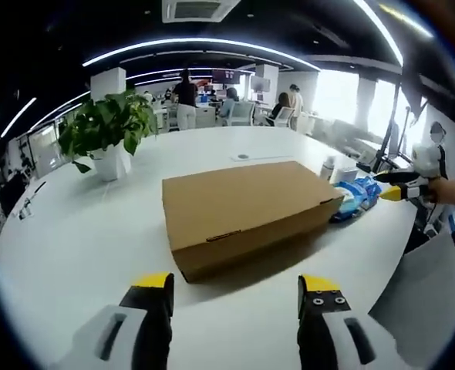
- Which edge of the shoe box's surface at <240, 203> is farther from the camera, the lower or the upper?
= the upper edge
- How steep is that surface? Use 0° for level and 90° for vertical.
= 1°
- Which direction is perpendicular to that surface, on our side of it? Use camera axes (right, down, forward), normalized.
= x=0.01, y=-0.85, z=-0.53
